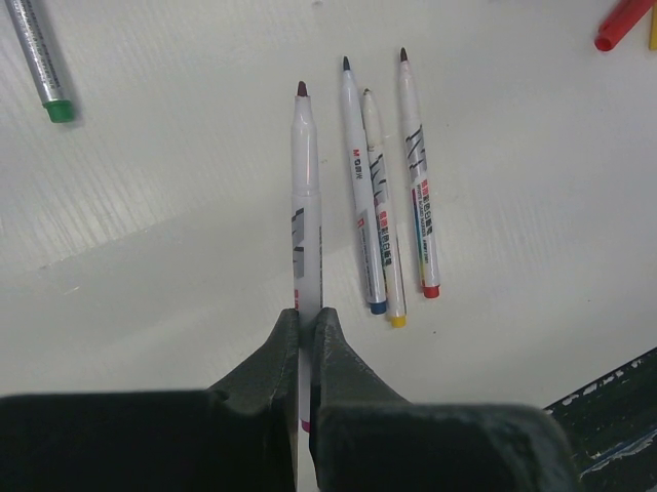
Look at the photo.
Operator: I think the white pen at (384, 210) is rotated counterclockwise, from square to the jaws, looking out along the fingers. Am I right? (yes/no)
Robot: Yes
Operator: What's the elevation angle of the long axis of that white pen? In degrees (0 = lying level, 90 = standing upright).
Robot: 2°
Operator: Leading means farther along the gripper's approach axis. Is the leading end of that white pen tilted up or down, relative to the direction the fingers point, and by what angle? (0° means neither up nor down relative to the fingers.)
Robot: Up by 54°
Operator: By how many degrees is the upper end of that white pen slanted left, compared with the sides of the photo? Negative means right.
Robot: 8
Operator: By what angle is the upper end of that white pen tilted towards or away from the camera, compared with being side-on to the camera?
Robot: Towards by 8°
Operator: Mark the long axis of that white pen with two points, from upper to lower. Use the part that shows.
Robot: (367, 89) and (400, 327)
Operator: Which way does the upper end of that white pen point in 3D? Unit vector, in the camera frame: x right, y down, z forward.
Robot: (-0.16, -0.97, -0.19)
